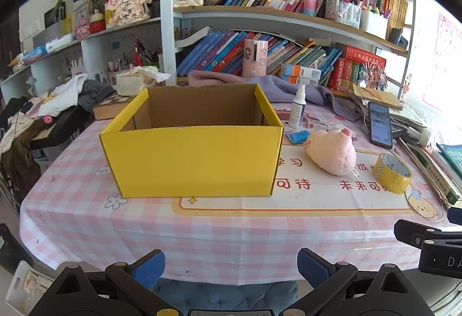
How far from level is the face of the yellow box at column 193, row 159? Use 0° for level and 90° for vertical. 90 degrees
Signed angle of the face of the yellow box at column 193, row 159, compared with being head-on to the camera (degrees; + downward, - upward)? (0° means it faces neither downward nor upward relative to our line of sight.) 35
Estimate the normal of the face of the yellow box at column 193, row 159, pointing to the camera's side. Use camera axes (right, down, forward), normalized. [0.00, 0.57, -0.82]
